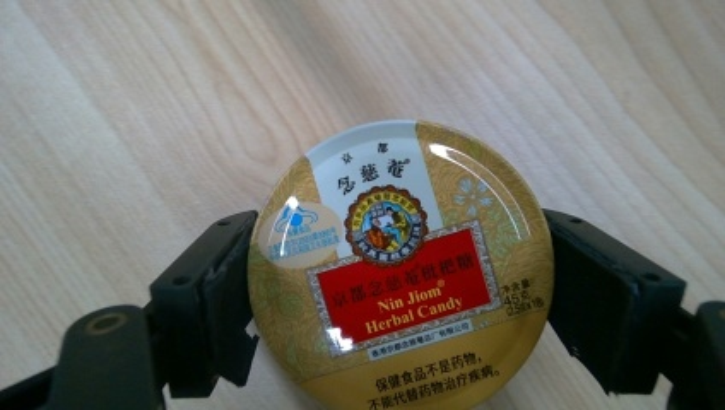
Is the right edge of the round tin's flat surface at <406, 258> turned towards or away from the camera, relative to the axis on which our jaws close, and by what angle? 0 degrees
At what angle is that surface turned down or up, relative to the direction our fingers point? 17 degrees up
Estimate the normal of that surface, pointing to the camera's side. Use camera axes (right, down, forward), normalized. (0.01, -0.01, -1.00)
